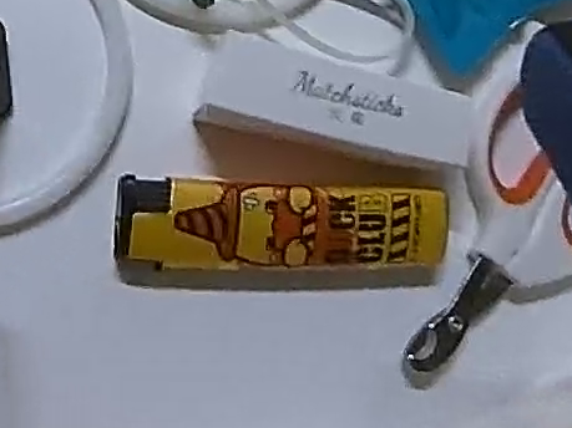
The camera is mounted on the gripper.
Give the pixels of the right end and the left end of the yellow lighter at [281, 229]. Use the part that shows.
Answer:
[447, 229] and [115, 216]
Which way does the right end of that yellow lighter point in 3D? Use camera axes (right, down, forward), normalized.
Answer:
[0.95, 0.05, 0.30]
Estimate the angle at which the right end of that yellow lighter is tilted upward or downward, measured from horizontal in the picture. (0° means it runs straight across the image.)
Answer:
2° downward
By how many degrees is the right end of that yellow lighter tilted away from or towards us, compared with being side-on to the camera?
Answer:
18° away from us
